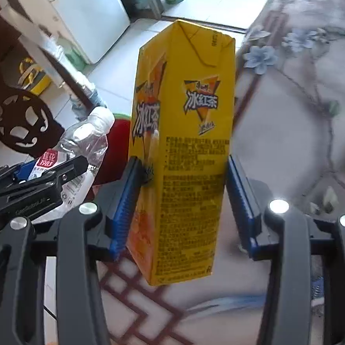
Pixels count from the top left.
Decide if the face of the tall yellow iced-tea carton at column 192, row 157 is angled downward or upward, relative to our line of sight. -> Down.
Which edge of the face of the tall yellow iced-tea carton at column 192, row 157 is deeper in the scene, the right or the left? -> Right.
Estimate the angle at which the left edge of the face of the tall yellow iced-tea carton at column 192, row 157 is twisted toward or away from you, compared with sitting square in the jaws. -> Toward by 21 degrees.
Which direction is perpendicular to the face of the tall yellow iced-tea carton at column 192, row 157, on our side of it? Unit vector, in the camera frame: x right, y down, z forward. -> x=0.32, y=0.24, z=-0.92
